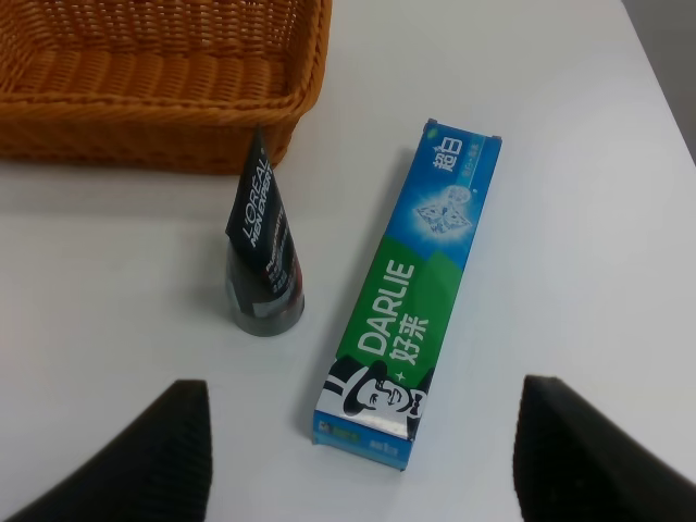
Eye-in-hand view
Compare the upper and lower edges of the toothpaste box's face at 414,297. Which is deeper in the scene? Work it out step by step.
Normal (right, down, forward): (-0.01, -0.58, -0.81)
Result: The upper edge.
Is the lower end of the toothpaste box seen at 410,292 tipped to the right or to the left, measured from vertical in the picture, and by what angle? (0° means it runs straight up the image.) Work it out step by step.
Ends: lower 357,457; upper 464,127
Result: 18° to the left.
